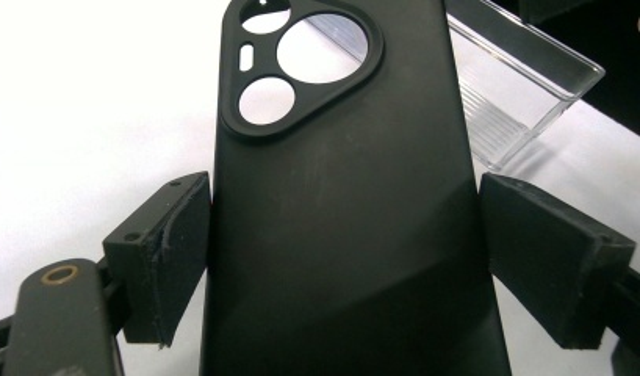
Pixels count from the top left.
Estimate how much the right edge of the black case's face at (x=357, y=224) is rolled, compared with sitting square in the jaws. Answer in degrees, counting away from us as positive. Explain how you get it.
Normal (right, down, forward): (-0.05, -0.27, -0.96)
Line between the fingertips: (1.00, 0.00, 0.03)
Result: -5

